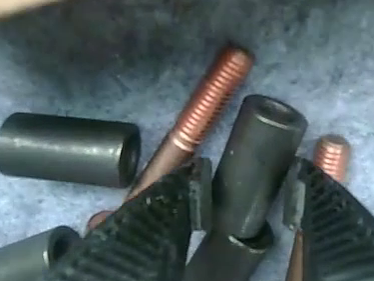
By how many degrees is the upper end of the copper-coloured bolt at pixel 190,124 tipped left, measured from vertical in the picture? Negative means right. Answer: -36
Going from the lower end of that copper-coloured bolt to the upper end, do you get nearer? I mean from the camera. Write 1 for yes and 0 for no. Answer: 1
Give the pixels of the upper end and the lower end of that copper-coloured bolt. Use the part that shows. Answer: 244,49 and 133,204
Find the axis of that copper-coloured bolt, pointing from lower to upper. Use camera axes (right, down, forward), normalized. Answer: (0.54, -0.75, -0.38)
